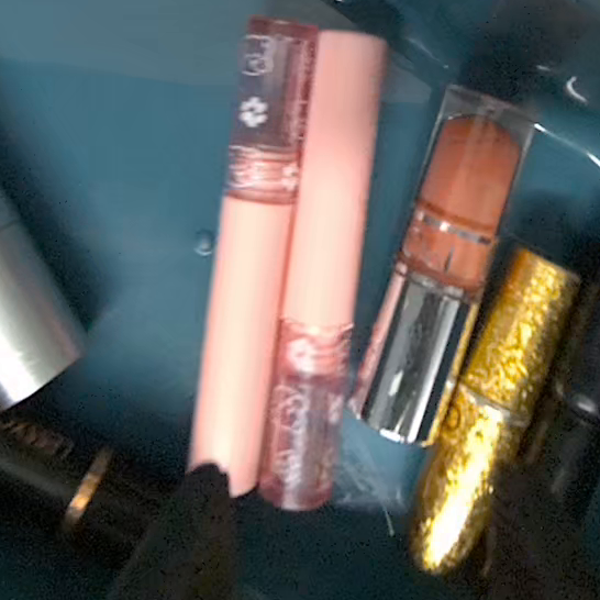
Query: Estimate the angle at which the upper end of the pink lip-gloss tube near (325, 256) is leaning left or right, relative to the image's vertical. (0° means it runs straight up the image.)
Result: 8 degrees right.
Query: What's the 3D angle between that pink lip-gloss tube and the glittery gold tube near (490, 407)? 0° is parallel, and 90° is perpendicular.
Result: 16 degrees.
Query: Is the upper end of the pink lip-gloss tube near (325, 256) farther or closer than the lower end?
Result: Closer.
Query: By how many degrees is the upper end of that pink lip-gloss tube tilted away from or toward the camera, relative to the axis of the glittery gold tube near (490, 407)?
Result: 0 degrees.
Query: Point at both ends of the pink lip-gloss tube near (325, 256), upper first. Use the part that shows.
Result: (356, 32) and (290, 509)
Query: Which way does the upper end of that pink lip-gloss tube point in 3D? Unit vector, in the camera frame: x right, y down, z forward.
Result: (0.13, -0.96, -0.26)
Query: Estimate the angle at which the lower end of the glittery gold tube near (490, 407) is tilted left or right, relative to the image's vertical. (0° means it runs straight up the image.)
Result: 23 degrees left.
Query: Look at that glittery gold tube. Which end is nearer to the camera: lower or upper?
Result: Upper.
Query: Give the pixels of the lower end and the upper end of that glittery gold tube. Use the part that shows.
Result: (422, 568) and (551, 261)
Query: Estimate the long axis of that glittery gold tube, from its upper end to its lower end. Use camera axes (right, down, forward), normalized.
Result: (-0.40, 0.88, 0.26)
